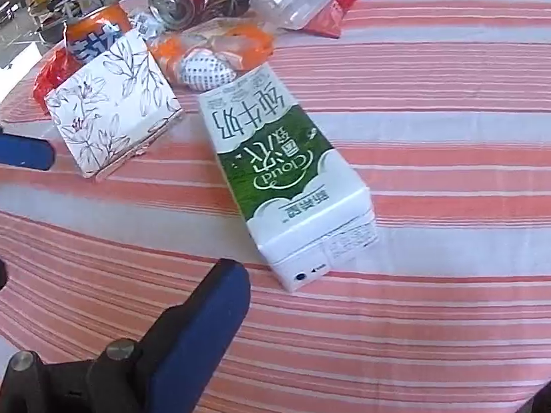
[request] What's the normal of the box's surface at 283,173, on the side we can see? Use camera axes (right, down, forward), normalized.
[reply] (-0.33, -0.62, -0.71)
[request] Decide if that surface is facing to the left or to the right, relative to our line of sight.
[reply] to the left
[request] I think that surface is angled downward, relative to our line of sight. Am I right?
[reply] no
